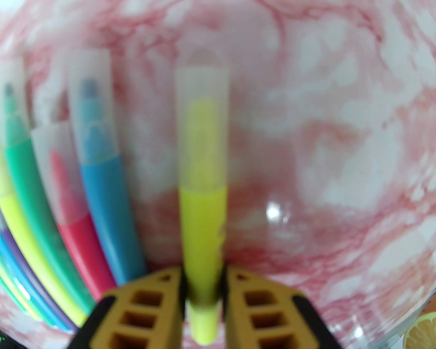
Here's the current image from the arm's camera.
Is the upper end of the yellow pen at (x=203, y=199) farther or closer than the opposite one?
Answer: closer
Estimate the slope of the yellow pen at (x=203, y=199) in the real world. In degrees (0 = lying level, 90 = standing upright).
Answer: 7°
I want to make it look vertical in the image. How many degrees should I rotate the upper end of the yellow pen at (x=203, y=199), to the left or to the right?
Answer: 0°
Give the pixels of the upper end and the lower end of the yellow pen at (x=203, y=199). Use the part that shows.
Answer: (x=203, y=49) and (x=203, y=345)
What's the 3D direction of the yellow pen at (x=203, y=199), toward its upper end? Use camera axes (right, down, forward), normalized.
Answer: (0.01, -0.97, -0.23)
